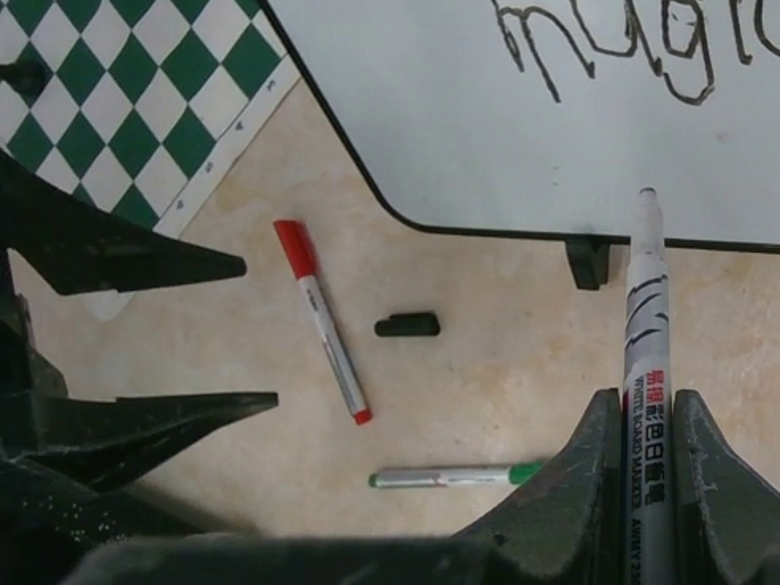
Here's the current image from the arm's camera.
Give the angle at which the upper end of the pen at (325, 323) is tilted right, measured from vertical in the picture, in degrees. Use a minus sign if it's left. -21
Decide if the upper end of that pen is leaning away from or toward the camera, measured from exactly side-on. away from the camera
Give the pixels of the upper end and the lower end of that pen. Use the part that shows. (286, 219) and (363, 424)
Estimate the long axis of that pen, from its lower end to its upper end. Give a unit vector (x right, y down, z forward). x=-0.33, y=-0.91, z=0.26
